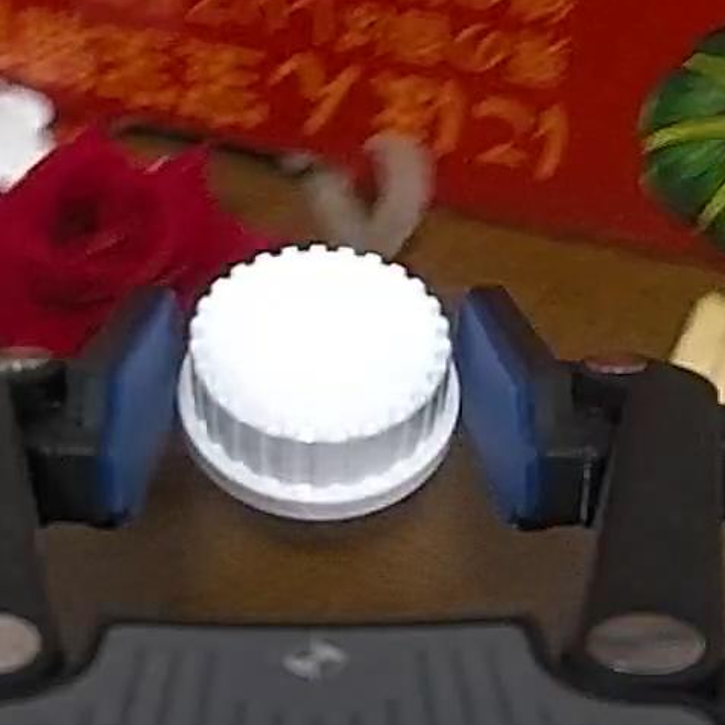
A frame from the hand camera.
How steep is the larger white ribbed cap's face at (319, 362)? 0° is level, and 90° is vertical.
10°

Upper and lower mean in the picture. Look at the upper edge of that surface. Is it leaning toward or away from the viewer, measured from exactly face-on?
Away

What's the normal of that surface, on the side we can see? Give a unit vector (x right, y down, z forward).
[0.02, -0.60, -0.80]

